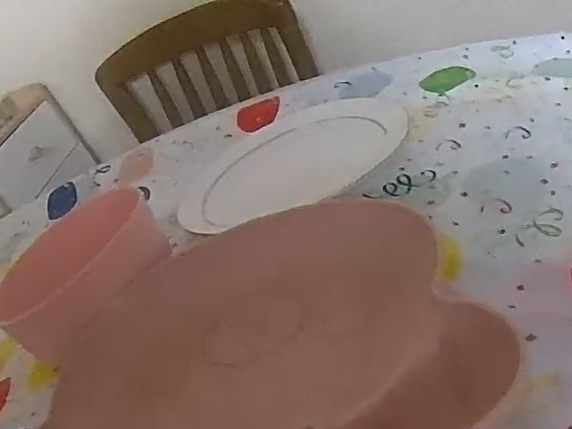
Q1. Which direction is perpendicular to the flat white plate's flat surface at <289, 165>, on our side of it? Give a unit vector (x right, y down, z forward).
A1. x=-0.43, y=-0.76, z=-0.49

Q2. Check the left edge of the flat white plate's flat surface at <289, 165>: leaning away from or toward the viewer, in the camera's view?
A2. away from the viewer

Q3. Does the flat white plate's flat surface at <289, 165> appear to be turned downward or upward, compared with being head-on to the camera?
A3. upward

